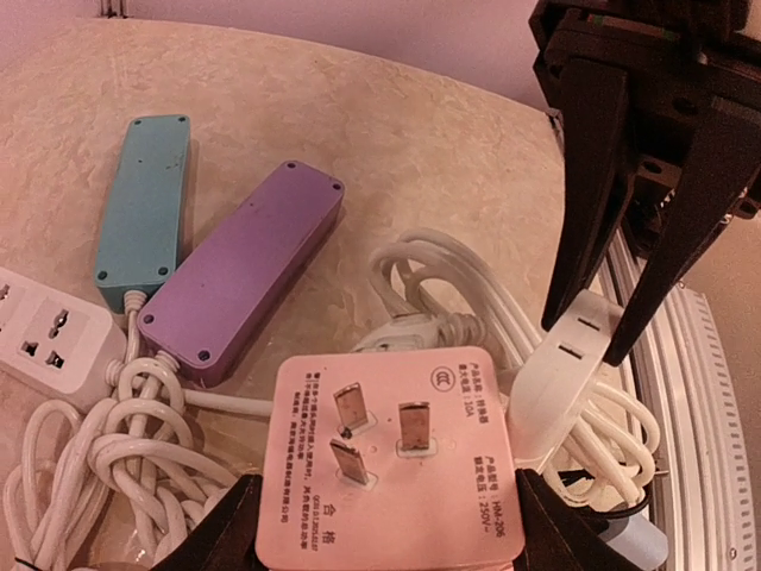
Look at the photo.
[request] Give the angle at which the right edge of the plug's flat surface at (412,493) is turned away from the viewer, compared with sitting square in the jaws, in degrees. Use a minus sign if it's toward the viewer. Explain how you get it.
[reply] Normal (right, down, forward): (-0.06, -0.73, -0.68)
Line between the fingertips: (1.00, -0.02, -0.01)
Result: -2
